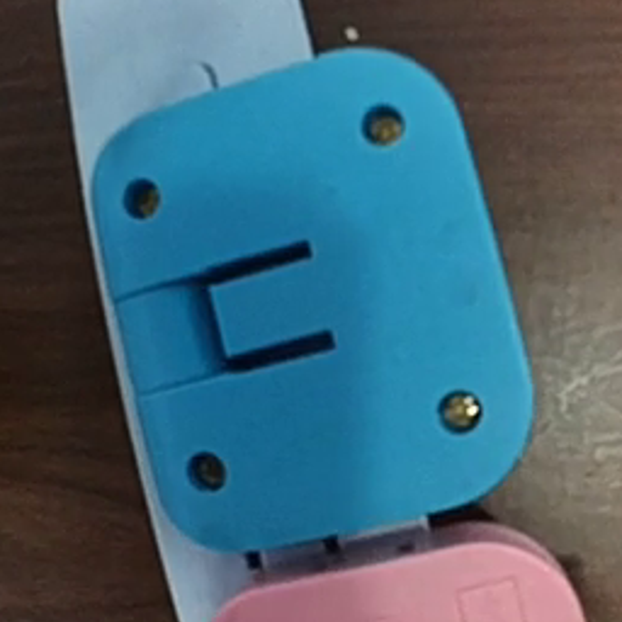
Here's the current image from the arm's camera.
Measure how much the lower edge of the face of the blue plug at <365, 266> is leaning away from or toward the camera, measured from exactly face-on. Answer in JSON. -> {"direction": "toward", "degrees": 5}
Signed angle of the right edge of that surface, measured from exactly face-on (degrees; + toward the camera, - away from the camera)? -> 8
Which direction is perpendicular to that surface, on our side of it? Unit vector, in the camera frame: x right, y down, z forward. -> (-0.20, -0.03, -0.98)
